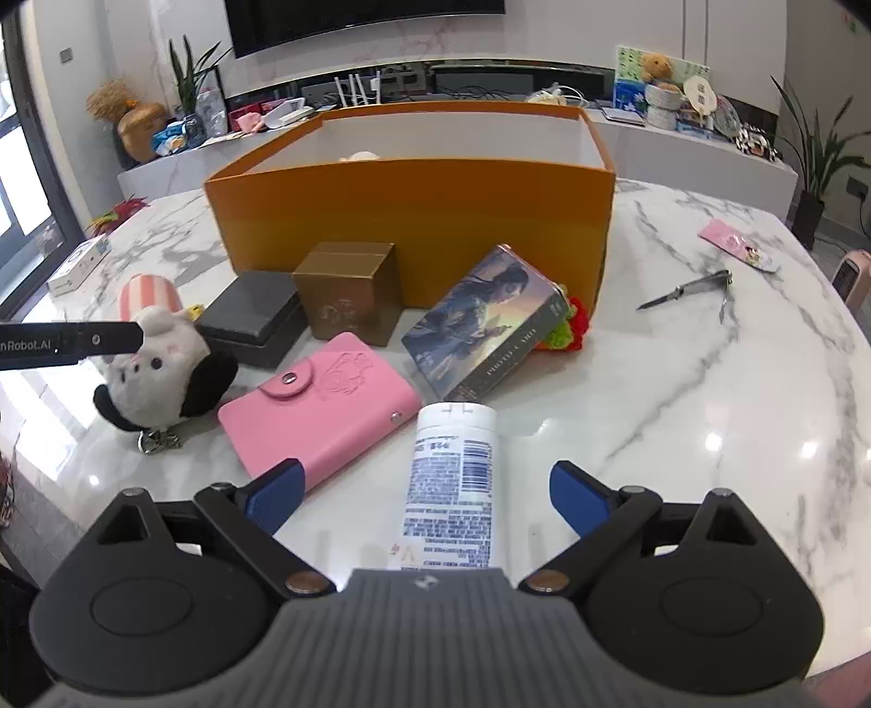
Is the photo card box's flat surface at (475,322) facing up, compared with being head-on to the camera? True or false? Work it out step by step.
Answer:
Normal (right, down, forward): [-0.53, -0.40, -0.75]
Result: true
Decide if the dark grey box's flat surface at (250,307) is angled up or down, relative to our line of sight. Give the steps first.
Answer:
Normal (right, down, forward): [-0.09, -0.70, -0.71]
Result: up
